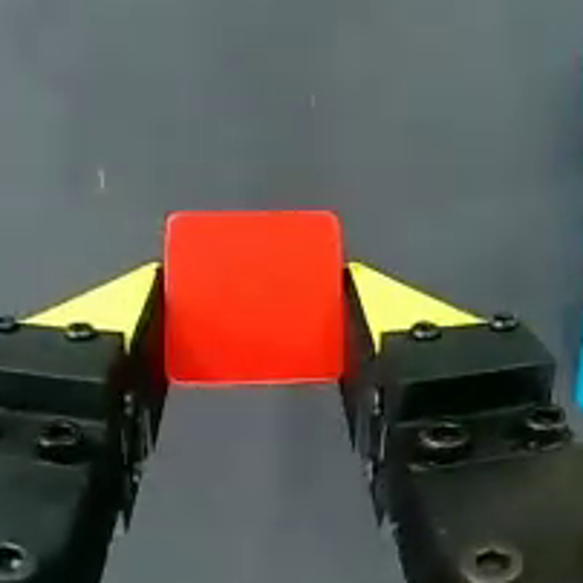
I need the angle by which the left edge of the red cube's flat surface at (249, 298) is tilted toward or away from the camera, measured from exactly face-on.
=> 0°
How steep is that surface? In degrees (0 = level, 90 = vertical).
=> 2°
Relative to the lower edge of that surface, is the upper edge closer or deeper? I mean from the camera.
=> deeper
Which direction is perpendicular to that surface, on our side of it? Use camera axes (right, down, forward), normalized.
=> x=0.07, y=-0.15, z=-0.99
